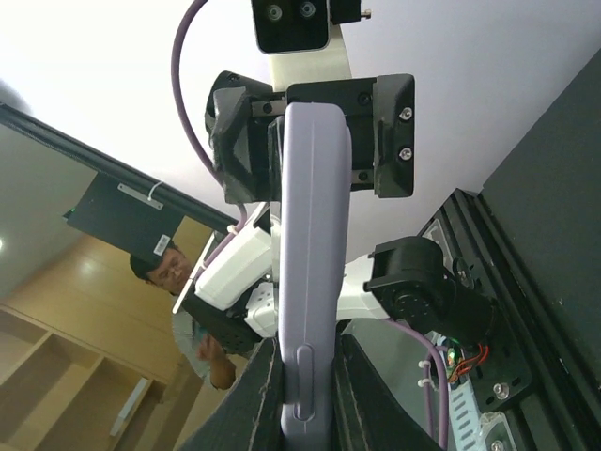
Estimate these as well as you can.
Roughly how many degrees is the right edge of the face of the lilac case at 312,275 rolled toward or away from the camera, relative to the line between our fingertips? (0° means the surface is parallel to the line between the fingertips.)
3 degrees away
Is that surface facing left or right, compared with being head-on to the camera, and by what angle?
4 degrees right
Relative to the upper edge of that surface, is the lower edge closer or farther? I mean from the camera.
farther
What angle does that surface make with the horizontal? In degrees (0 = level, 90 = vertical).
89 degrees
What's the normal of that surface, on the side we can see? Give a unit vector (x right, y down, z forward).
x=0.04, y=0.10, z=-0.99
